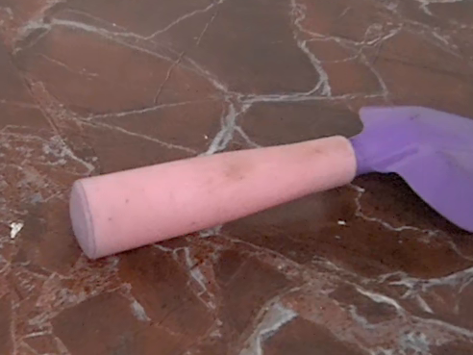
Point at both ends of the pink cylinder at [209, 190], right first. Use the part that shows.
[354, 155] and [72, 223]

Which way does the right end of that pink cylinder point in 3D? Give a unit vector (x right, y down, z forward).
x=0.90, y=-0.20, z=0.40

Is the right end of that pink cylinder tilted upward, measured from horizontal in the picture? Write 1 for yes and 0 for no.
1

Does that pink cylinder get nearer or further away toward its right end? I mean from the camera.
Further away

